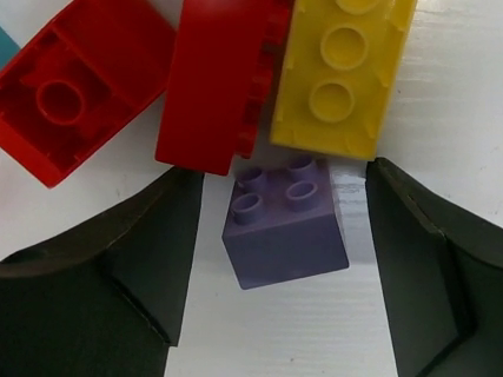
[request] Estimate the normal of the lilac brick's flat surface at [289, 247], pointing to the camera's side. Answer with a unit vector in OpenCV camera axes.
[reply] [-0.12, 0.49, -0.86]
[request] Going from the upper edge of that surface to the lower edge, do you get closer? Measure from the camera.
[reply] no
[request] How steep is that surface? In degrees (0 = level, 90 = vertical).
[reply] 3 degrees
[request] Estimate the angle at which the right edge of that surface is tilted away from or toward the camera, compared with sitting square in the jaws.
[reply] 3 degrees toward
